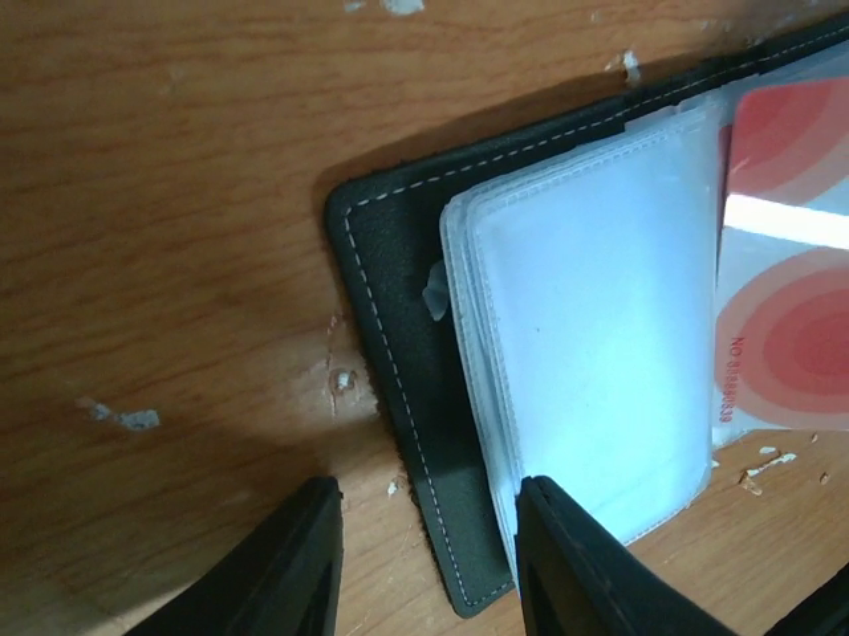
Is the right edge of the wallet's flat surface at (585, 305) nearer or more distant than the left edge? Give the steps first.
Normal (right, down, forward): [0.45, 0.30, -0.84]
Result: More distant.
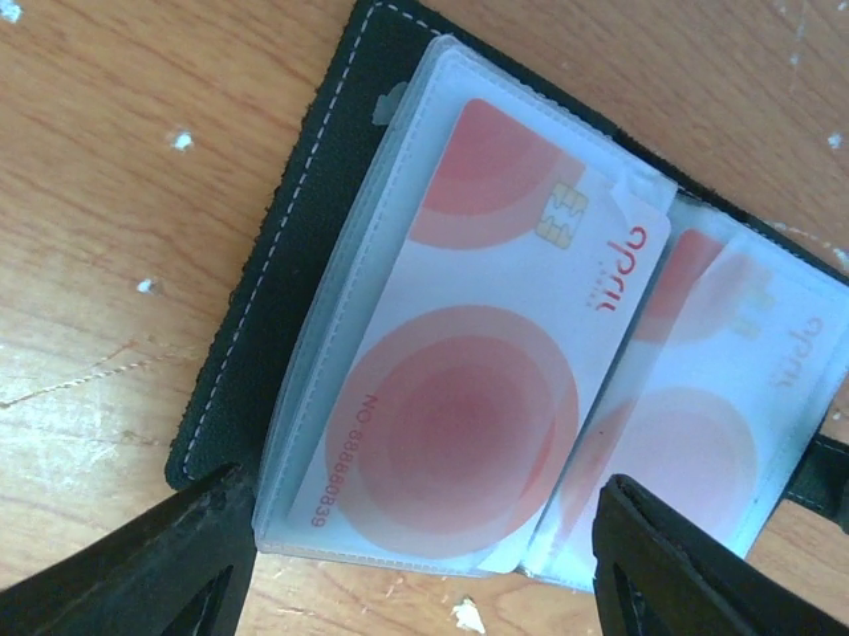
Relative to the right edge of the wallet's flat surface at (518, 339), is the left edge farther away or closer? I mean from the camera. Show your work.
Normal (right, down, forward): [0.31, 0.21, -0.93]
Result: Closer.
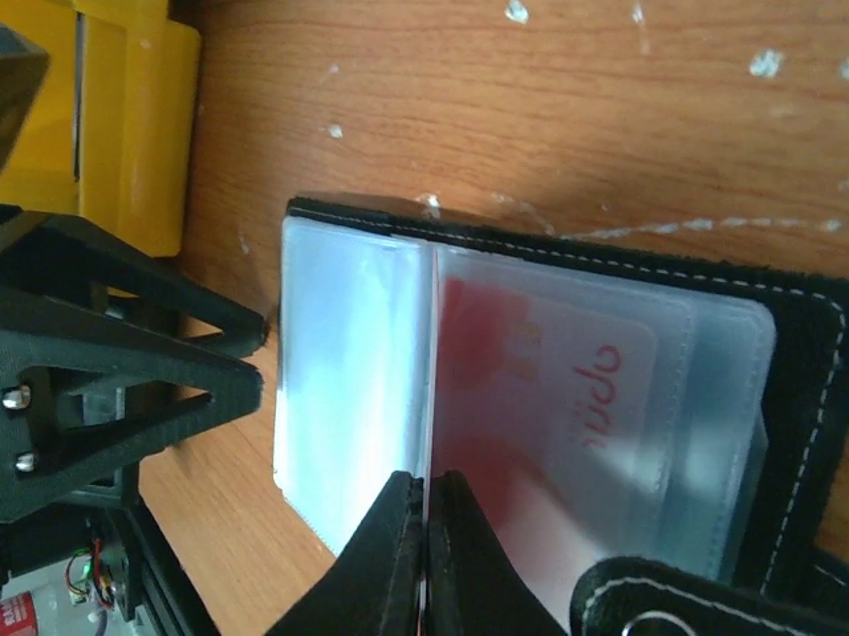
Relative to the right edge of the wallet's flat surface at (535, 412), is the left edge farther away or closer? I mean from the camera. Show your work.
Normal (right, down, forward): [-0.71, 0.09, -0.70]
Result: Farther away.
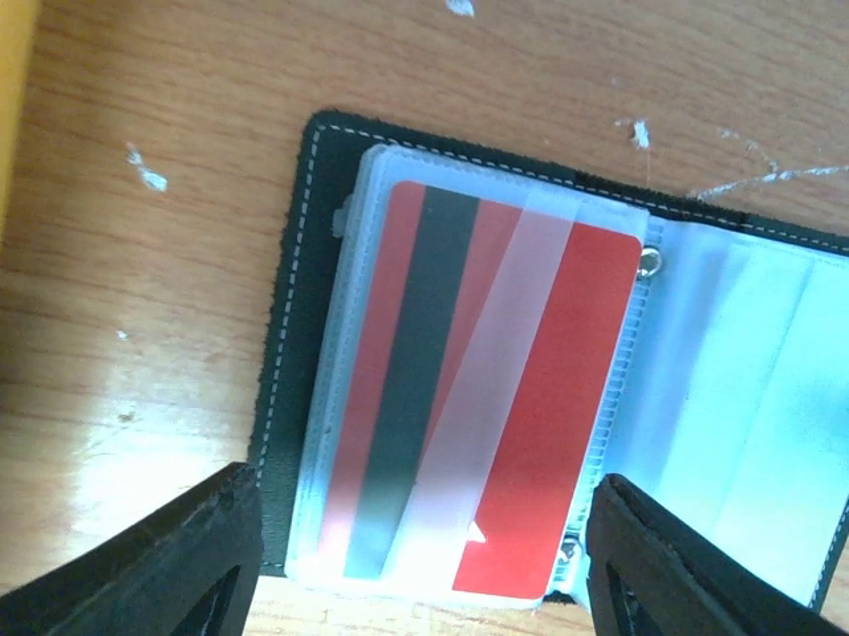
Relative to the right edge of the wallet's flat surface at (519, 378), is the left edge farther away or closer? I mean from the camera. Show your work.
Normal (right, down, forward): [0.14, 0.17, -0.97]
Result: Closer.
